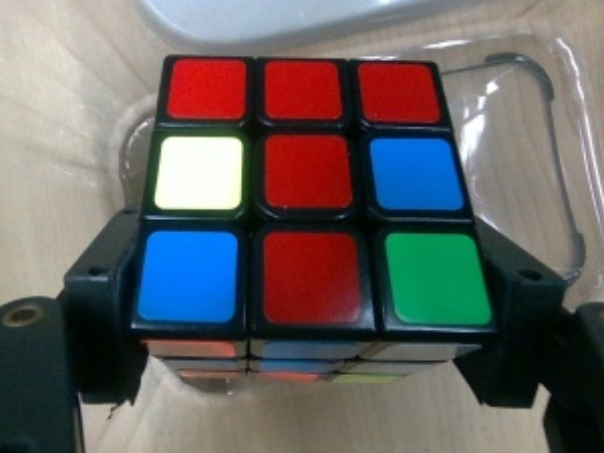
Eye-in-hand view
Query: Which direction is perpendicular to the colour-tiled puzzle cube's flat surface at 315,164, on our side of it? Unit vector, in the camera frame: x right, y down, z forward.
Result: (0.09, -0.42, -0.90)
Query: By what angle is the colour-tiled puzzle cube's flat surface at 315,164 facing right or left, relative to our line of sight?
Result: 8° right
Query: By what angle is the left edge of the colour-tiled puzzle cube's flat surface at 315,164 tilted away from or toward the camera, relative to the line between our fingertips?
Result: 1° away from the camera
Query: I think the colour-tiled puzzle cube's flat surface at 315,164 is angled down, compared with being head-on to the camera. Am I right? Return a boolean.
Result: False
